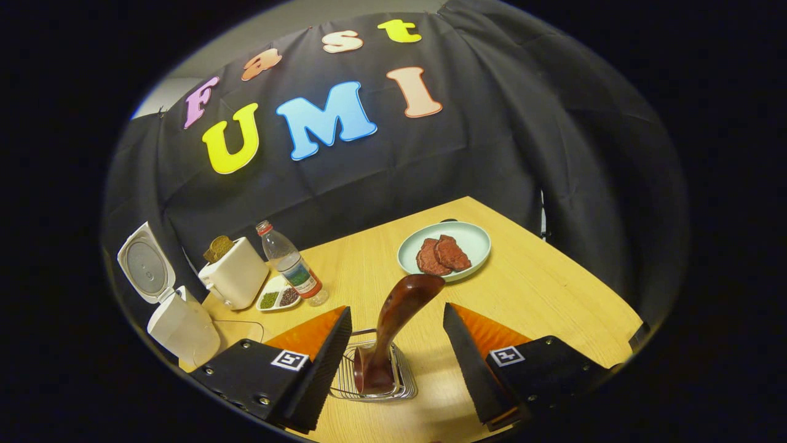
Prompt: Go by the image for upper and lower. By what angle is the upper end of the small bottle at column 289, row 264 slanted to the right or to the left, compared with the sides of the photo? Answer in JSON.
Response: {"direction": "left", "degrees": 39}

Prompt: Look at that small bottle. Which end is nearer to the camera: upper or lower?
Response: upper

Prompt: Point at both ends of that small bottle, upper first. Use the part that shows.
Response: column 259, row 223 and column 323, row 302

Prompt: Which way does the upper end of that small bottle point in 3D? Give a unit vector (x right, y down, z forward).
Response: [-0.41, -0.85, -0.32]

